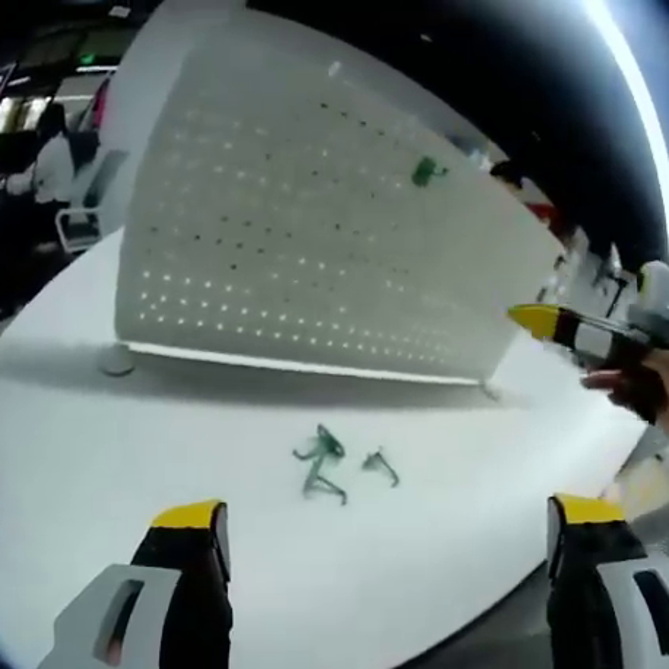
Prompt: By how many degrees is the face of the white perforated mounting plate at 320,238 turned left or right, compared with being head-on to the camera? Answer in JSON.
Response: {"direction": "right", "degrees": 17}

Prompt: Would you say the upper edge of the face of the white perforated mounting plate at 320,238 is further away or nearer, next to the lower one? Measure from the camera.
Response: nearer

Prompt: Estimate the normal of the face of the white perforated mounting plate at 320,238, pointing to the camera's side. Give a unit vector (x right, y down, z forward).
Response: [0.33, 0.49, -0.80]

